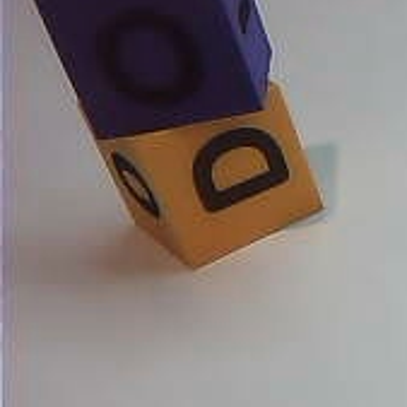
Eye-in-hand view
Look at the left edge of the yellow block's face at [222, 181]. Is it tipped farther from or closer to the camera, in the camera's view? closer
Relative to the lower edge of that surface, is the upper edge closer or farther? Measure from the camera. closer
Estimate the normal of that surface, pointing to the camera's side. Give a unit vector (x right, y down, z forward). (0.34, 0.30, -0.89)
